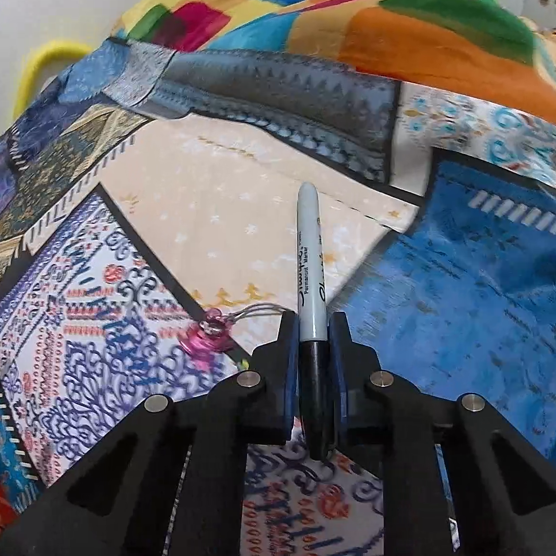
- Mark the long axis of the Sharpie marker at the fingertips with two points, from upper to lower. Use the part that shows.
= column 306, row 182 and column 318, row 460
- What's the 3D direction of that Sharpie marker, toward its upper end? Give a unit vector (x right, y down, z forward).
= [0.02, -0.88, 0.47]
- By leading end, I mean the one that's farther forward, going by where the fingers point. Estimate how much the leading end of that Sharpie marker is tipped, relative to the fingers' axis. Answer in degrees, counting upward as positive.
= 42
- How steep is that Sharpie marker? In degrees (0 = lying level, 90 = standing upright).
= 4 degrees
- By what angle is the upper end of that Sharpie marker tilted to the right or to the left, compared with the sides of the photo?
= left by 2 degrees
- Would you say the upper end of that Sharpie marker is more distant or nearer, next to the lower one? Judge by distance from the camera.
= more distant
